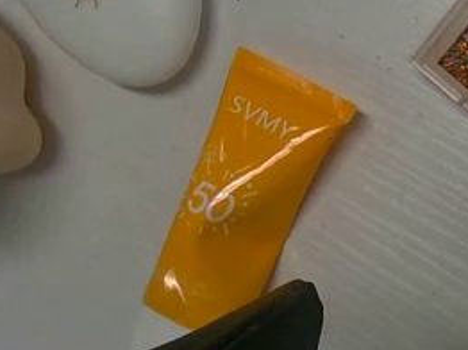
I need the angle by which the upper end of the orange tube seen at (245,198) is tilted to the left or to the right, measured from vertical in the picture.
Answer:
24° to the right.
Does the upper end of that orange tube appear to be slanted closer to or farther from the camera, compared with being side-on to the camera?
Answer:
Closer to the camera.
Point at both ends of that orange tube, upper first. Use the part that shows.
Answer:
(300,74) and (187,328)
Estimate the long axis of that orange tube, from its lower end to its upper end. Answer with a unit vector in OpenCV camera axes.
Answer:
(0.38, -0.91, -0.15)
